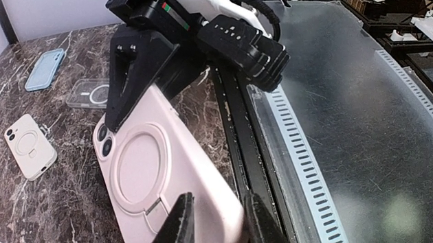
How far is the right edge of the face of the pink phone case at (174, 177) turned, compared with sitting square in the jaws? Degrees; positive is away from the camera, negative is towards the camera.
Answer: -34
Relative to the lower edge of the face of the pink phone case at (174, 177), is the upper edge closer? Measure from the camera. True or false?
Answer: False
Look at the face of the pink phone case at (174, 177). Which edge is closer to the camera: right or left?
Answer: The right edge
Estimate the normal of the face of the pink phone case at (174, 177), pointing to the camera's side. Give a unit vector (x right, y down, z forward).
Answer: (-0.57, -0.33, -0.76)
